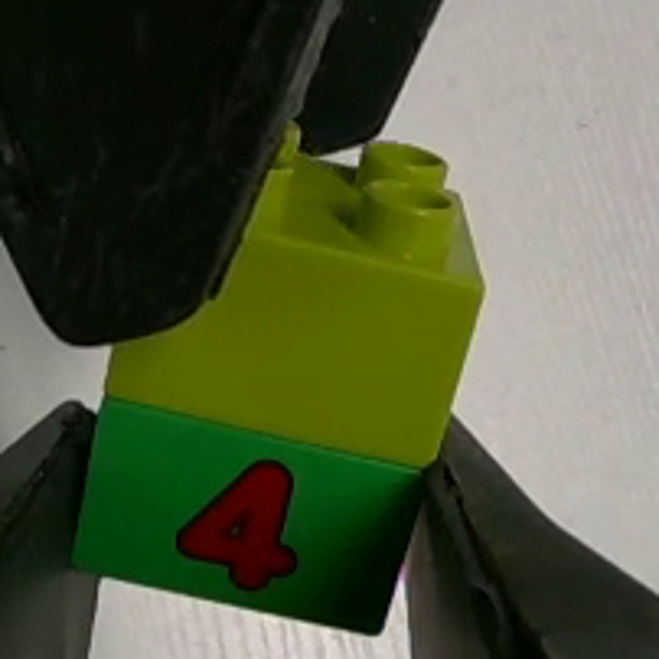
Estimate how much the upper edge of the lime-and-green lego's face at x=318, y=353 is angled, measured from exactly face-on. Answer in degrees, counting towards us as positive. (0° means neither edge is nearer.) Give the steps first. Normal (right, down, forward): x=0.00, y=0.34, z=-0.94
Result: 21
